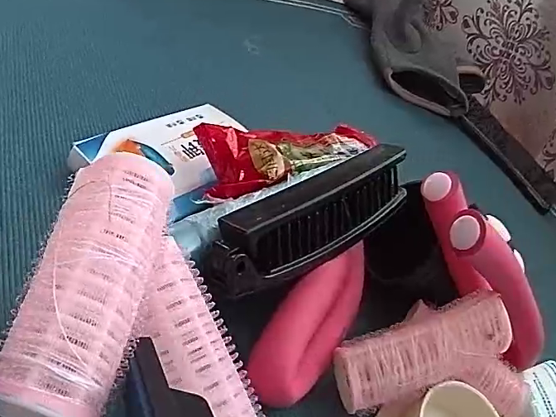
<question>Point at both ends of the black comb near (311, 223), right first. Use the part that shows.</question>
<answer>(411, 160) and (206, 282)</answer>
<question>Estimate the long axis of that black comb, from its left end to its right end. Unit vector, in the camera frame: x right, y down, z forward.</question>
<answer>x=0.71, y=-0.36, z=0.61</answer>
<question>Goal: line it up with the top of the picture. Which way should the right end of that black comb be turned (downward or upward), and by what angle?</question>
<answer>Turn it down by 31 deg.</answer>
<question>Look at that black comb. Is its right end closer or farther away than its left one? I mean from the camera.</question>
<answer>Farther away.</answer>
